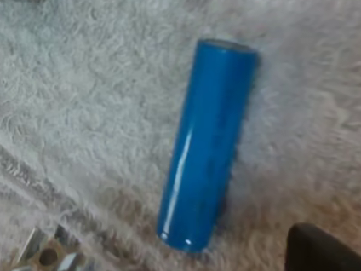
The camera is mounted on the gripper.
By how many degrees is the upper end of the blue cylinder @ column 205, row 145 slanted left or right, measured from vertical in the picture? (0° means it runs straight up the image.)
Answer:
right by 14 deg
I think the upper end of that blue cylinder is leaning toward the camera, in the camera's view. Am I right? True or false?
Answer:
true
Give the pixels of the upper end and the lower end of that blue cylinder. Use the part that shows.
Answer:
column 230, row 42 and column 180, row 249
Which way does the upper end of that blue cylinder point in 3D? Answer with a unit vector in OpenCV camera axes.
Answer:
[0.22, -0.93, -0.28]
